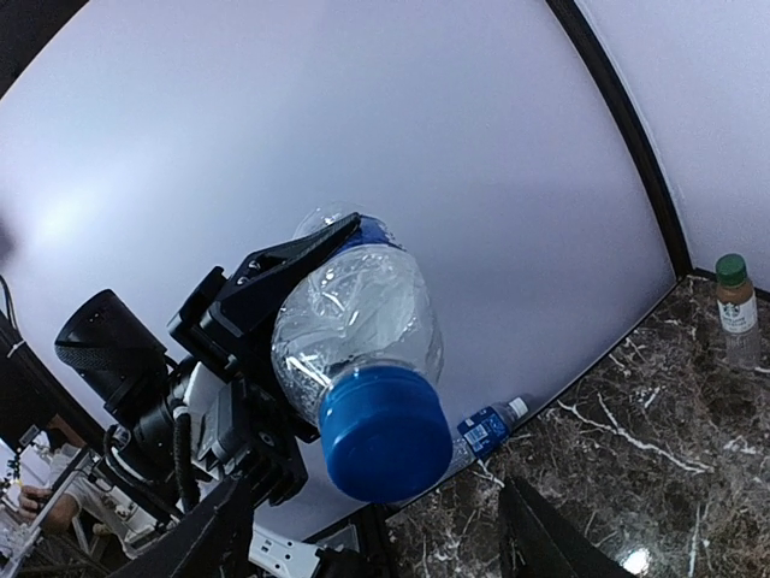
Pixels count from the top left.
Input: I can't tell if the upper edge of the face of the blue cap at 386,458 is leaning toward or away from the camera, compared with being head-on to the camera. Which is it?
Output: Toward.
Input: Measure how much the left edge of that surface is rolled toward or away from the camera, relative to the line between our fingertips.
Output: 5 deg toward.
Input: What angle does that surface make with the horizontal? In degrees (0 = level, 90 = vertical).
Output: 88 deg.
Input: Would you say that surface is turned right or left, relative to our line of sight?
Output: Right.
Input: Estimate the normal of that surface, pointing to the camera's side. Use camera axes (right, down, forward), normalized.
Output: (0.11, 0.28, -0.95)
